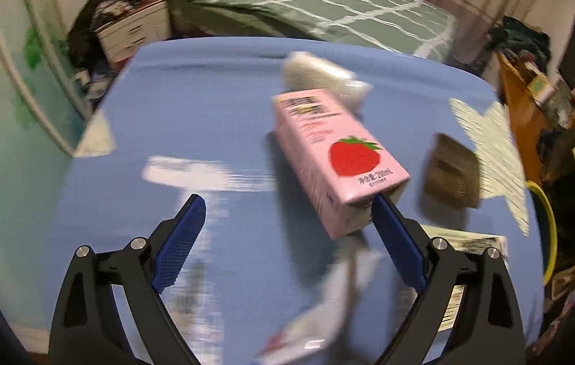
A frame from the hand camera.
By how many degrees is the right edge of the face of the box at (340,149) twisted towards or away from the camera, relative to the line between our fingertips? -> Towards by 4°
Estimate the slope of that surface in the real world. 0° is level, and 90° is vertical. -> 15°
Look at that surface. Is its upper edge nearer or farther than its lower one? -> Farther
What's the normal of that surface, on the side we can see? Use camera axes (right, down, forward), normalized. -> (-0.05, -0.62, -0.78)
